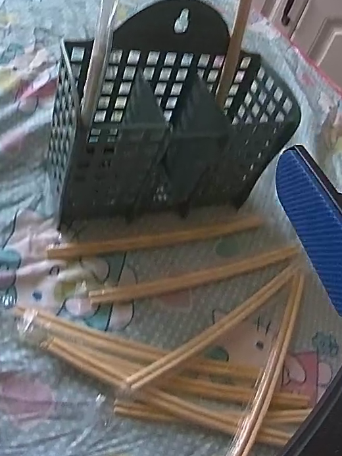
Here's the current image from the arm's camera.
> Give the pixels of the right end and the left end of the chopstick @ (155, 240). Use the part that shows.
(263, 219) and (45, 252)
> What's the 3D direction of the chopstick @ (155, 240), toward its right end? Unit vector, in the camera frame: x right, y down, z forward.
[0.88, -0.12, 0.46]
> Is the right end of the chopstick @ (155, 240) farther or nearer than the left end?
Farther
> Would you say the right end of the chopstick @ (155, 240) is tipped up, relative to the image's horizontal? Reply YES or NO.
YES
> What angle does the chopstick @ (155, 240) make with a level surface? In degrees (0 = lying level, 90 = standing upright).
0°
